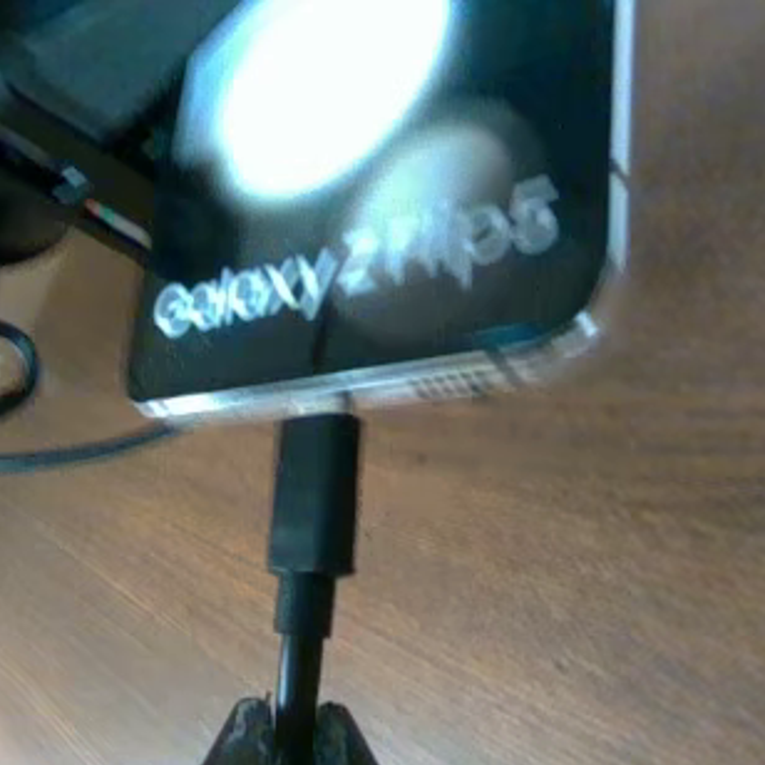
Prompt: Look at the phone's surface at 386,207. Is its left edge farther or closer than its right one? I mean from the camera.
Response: Farther

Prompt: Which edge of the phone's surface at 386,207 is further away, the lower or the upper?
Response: Upper

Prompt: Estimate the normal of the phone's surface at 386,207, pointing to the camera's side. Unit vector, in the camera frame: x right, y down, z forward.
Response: x=-0.54, y=-0.30, z=-0.78

